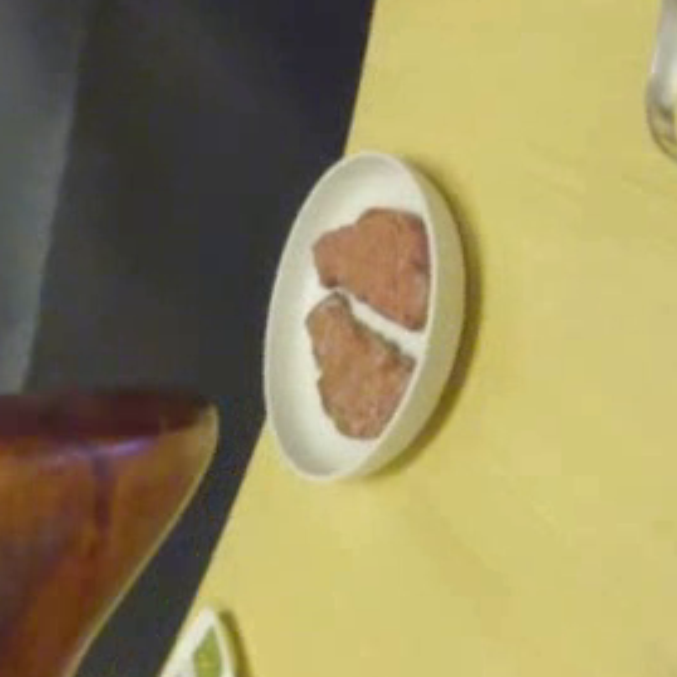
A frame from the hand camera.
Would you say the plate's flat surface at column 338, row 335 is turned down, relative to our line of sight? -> No.
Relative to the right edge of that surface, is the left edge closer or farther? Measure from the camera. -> Farther.
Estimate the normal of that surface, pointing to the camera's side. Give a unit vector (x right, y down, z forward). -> x=-0.83, y=-0.15, z=-0.54
